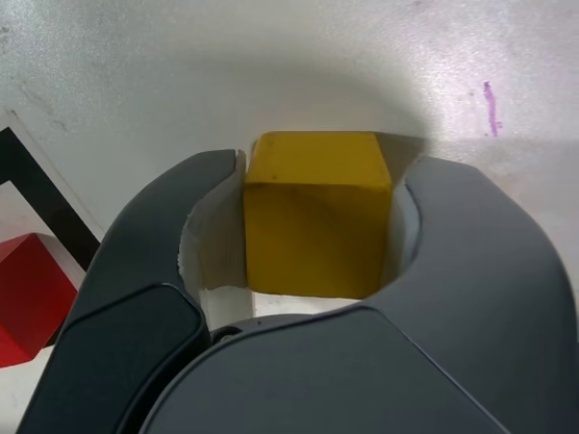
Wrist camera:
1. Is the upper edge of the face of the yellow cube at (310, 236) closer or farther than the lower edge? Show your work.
Normal (right, down, forward): x=-0.05, y=0.42, z=-0.91
Result: Closer.
